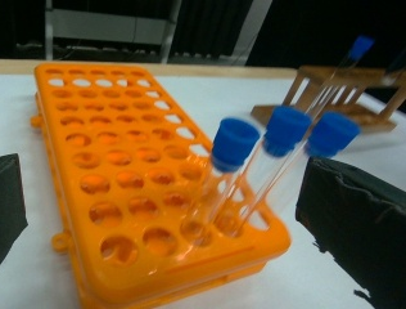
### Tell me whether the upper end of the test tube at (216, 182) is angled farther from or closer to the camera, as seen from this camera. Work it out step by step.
Ends: upper (243, 121); lower (189, 242)
Axis, lower to upper (right, down, forward): [0.23, -0.69, -0.68]
Result: closer to the camera

